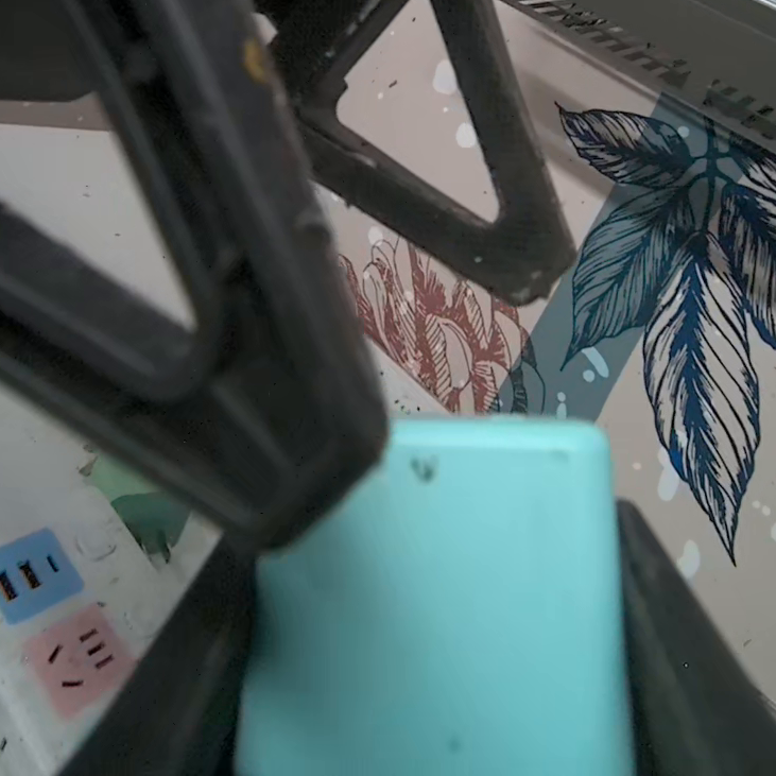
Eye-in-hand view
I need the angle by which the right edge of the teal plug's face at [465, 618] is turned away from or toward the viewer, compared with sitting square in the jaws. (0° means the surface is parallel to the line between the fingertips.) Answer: toward the viewer by 3 degrees
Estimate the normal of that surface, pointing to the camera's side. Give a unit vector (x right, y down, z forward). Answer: (-0.11, -0.08, -0.99)
